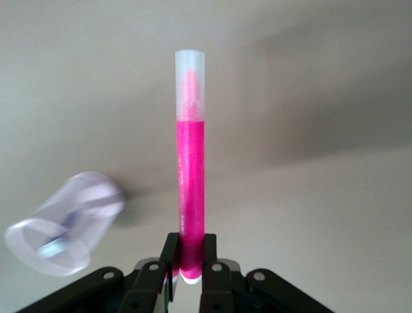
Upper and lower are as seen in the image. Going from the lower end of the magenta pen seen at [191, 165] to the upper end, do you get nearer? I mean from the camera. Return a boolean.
True
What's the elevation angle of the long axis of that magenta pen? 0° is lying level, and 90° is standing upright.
23°
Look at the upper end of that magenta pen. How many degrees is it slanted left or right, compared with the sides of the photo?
1° left
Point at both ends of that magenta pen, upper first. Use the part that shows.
[189, 50] and [192, 283]
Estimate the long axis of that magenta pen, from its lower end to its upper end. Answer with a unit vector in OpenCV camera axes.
[0.00, -0.99, -0.14]
